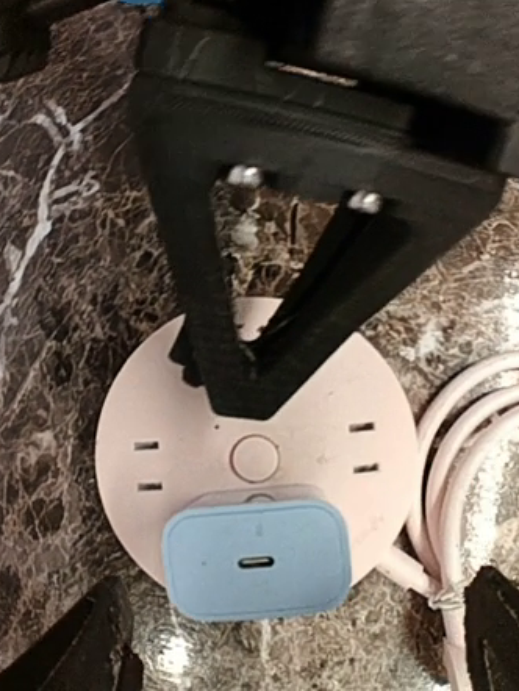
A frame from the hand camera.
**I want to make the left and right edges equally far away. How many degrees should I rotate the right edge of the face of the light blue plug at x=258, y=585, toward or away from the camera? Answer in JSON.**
{"turn": "away", "degrees": 3}

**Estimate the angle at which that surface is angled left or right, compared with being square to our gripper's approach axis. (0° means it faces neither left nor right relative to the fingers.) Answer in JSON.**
{"direction": "right", "degrees": 2}

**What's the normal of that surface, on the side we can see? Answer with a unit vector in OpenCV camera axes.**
(-0.04, -0.17, -0.98)

